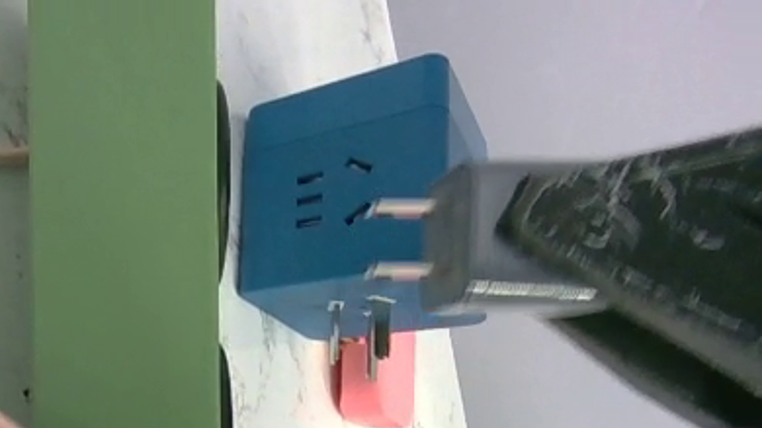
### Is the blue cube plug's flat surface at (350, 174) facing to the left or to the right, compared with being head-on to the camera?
left

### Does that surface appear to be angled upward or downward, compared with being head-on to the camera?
up

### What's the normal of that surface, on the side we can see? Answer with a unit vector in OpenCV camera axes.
[-0.29, -0.37, -0.88]

